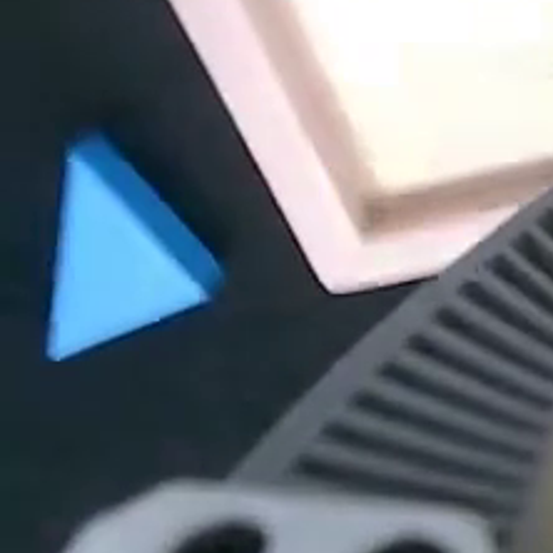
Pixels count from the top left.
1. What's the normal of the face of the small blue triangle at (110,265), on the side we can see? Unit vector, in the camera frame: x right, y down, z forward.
x=-0.36, y=0.63, z=-0.69
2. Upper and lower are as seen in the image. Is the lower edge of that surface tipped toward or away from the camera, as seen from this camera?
away
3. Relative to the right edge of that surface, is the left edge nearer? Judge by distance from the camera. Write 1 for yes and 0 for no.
0
